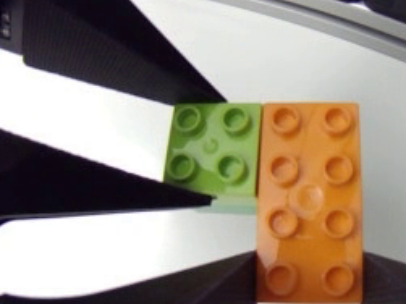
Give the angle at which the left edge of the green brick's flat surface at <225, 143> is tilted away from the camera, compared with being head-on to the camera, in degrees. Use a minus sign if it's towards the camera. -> 15
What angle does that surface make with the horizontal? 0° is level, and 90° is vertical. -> 2°
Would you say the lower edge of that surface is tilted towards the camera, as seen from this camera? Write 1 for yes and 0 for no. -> 1
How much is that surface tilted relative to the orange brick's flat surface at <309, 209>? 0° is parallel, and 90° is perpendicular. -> 0°
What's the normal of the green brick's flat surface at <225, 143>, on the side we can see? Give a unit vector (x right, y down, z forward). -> (-0.30, -0.31, -0.90)
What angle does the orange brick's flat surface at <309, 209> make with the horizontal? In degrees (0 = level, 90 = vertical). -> 2°
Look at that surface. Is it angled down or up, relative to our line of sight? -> up
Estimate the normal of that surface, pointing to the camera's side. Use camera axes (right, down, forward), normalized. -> (-0.30, -0.31, -0.90)
